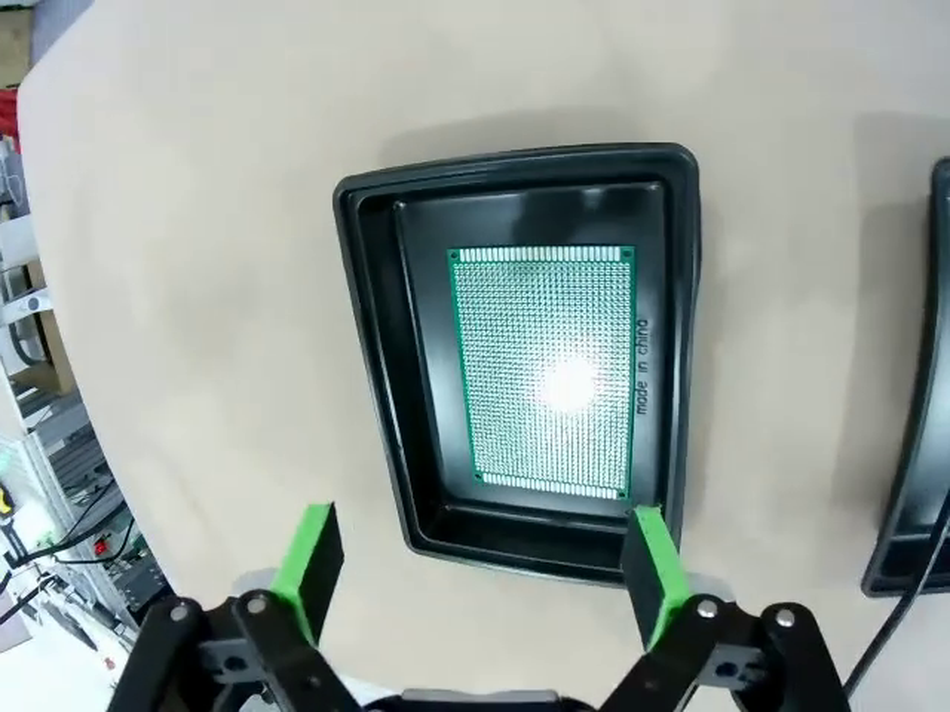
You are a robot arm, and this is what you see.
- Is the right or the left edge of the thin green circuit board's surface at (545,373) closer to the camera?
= the right edge
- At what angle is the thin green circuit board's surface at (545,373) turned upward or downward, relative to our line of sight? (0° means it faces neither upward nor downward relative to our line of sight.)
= downward by 25 deg
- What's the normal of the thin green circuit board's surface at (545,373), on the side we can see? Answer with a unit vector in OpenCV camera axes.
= (-0.35, 0.38, -0.85)
